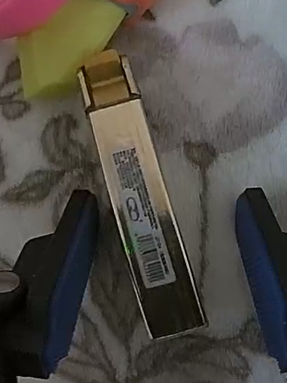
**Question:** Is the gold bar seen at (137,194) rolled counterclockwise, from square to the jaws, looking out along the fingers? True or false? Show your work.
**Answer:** Ends: upper (98,52); lower (181,333)
Axis, lower to upper (right, down, forward): (-0.28, -0.95, 0.14)
Fingers: (0.04, -0.48, 0.88)
Result: true

